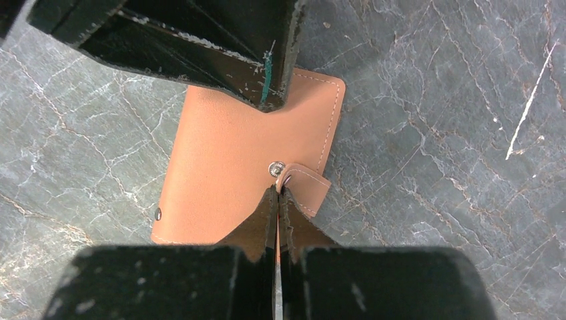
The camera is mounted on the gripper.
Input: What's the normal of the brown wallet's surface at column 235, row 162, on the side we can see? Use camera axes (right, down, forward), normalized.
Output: (0.08, 0.20, -0.98)
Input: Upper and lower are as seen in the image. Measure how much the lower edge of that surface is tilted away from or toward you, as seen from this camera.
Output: Away by 12°.
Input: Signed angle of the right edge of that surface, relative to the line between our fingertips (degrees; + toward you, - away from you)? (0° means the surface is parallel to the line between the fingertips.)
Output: -4
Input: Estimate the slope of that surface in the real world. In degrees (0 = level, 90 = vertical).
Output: 6°.
